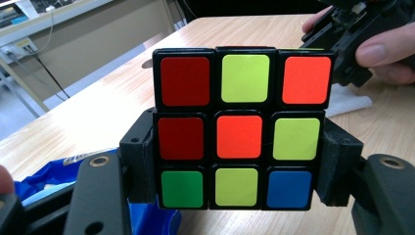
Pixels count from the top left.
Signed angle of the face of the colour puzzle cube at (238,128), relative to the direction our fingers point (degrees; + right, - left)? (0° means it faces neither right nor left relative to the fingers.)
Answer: -1
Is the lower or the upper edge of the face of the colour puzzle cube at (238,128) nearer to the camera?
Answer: Upper.
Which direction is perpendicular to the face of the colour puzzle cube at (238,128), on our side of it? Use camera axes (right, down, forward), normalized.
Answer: x=-0.02, y=0.21, z=-0.98
